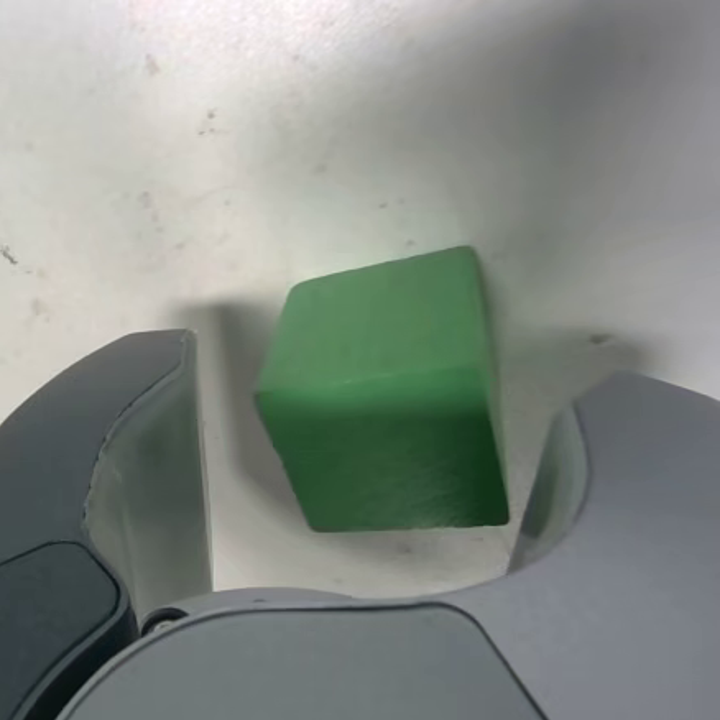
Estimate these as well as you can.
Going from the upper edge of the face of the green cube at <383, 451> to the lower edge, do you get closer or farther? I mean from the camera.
farther

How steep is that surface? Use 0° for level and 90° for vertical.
2°

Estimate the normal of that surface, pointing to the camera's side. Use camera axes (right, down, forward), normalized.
[-0.09, 0.56, -0.82]

